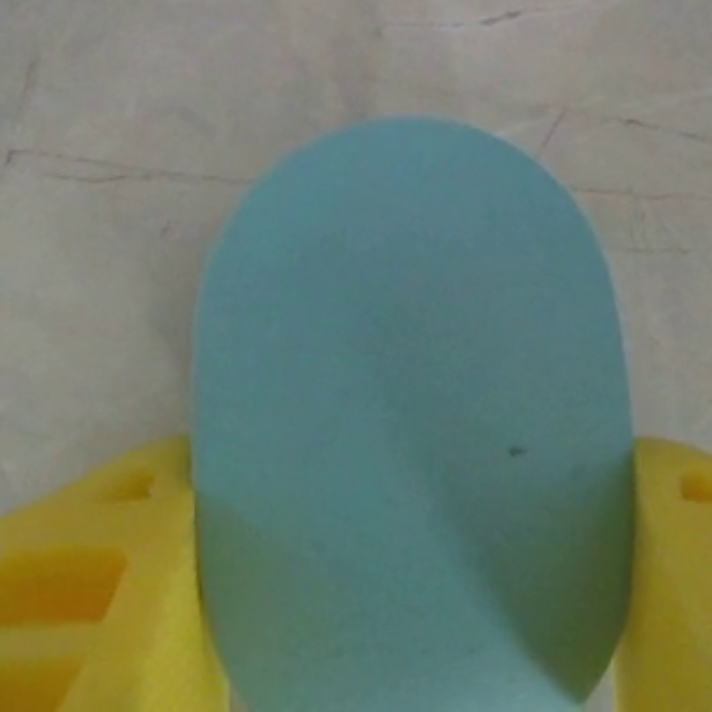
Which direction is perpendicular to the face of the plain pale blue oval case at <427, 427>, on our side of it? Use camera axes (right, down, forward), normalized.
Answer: (0.05, 0.02, -1.00)
